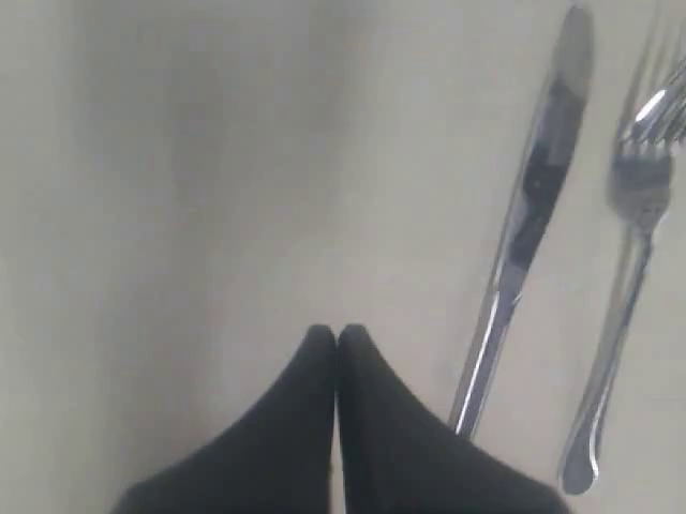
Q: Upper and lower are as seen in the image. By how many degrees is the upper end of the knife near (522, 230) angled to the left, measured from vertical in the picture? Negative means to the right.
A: -17
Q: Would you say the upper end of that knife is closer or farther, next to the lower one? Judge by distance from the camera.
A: Closer.
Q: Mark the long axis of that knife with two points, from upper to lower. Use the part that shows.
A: (592, 8) and (459, 434)
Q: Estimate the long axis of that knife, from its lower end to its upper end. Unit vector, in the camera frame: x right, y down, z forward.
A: (0.18, -0.91, -0.37)
